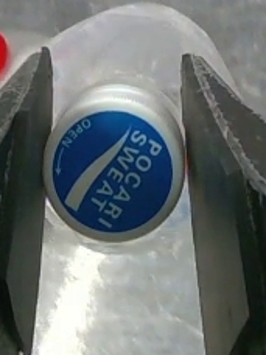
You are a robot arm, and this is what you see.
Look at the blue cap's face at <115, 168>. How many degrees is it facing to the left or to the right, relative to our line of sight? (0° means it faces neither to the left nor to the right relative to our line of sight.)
to the left by 2 degrees
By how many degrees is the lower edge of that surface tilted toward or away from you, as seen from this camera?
away from me by 12 degrees
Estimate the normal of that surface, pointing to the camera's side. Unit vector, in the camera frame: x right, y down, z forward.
x=-0.01, y=0.22, z=-0.97
